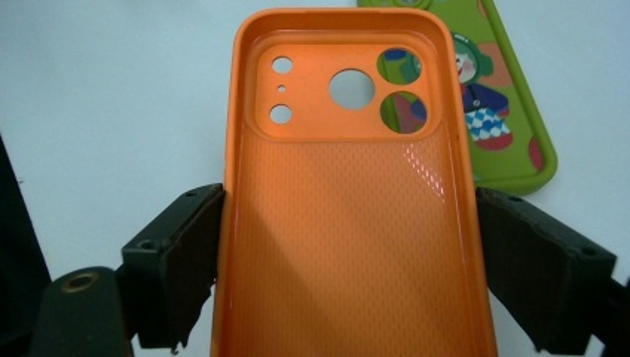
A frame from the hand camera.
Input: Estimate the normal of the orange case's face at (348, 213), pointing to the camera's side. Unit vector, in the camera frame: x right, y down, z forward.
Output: (0.00, -0.28, -0.96)
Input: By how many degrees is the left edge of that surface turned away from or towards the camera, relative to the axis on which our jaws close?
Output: 0°
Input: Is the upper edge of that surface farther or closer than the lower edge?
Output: Farther
